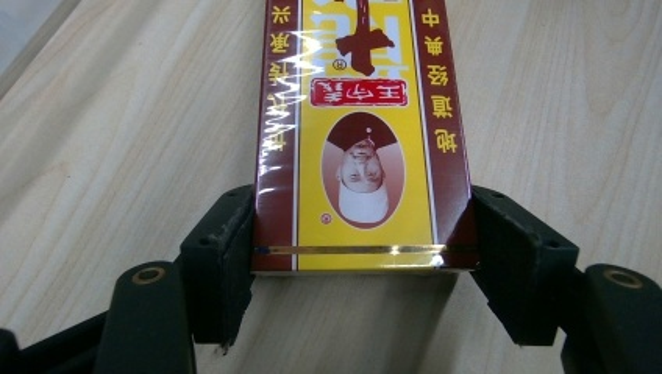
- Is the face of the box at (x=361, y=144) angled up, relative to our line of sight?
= yes
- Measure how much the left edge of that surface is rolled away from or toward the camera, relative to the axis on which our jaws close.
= toward by 1°
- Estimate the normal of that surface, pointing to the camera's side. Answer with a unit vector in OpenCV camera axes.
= (0.02, -0.30, -0.95)
